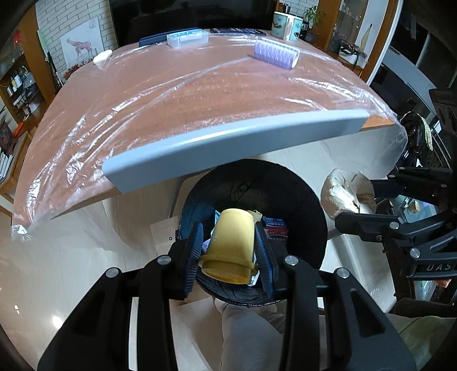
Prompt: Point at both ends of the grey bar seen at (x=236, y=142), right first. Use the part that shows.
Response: (x=370, y=120) and (x=105, y=181)

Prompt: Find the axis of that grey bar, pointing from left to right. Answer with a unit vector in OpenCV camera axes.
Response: [0.94, -0.28, 0.19]

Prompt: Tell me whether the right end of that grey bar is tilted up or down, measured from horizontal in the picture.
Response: Up

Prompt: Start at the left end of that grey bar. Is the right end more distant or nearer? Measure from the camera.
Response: More distant

